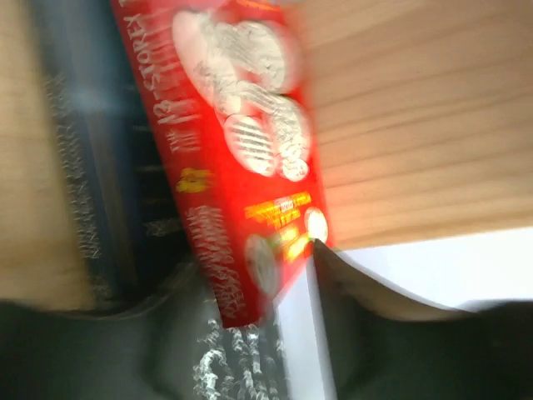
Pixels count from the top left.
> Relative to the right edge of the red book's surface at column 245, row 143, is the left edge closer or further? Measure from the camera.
Closer
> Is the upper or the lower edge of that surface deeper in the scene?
Upper
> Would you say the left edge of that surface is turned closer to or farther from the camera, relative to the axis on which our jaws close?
Closer
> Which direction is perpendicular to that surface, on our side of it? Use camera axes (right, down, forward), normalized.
(0.84, -0.26, -0.47)
